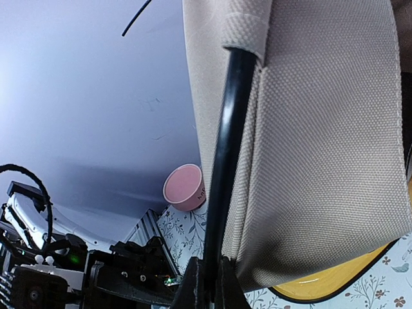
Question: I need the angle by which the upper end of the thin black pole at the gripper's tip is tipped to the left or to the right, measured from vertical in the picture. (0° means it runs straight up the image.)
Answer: right by 9°

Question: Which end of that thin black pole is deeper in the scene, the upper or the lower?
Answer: lower

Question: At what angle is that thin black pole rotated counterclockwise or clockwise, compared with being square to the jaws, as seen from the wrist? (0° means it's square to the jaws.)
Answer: CW by 8°

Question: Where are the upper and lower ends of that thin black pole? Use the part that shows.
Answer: (x=242, y=49) and (x=204, y=295)

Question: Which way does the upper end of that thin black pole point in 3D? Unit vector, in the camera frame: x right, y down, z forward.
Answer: [0.11, -0.94, -0.33]

